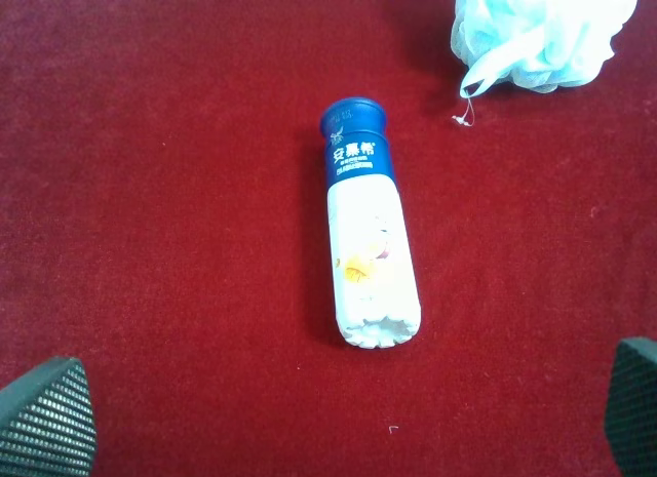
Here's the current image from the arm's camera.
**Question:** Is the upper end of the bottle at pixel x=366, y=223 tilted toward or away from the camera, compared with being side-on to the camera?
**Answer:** Away from the camera.

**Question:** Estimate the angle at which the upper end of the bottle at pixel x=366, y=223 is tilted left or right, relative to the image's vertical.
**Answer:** Left by 9 deg.

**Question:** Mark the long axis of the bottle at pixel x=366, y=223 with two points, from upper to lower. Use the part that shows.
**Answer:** x=347, y=98 and x=385, y=347

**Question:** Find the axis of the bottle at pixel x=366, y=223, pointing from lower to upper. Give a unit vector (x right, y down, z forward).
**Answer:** (-0.09, -0.83, 0.55)

